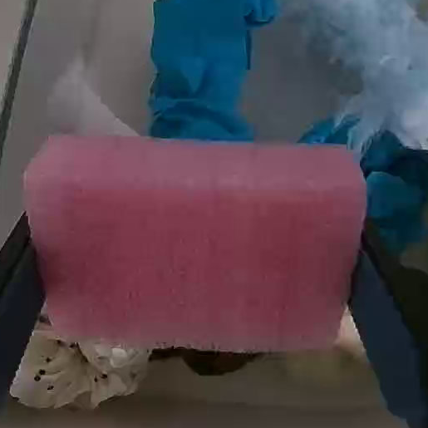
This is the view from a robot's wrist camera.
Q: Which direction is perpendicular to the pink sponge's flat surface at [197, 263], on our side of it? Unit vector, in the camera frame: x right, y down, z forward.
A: x=0.00, y=0.47, z=-0.88
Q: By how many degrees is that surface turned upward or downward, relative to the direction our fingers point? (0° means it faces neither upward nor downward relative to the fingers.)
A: 1 deg up
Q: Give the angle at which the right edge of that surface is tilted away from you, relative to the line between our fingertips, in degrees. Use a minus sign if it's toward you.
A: -2
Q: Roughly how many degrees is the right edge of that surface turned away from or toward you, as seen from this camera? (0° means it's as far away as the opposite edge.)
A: 2 deg toward
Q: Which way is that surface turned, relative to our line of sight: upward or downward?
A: down
